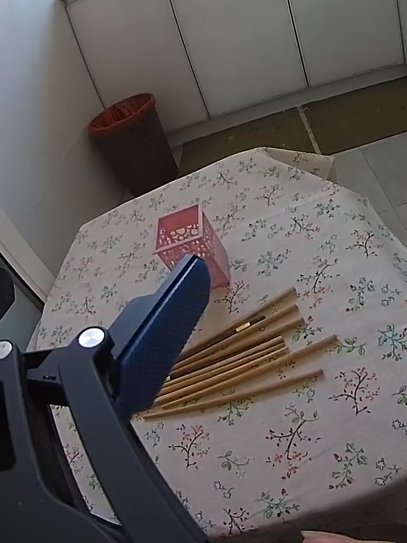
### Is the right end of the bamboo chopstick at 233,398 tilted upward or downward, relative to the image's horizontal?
Up

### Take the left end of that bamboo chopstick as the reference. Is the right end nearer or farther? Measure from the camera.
Nearer

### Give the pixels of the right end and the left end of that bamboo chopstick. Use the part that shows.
322,370 and 143,416

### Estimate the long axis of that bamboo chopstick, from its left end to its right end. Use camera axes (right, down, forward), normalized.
[0.91, -0.32, -0.28]

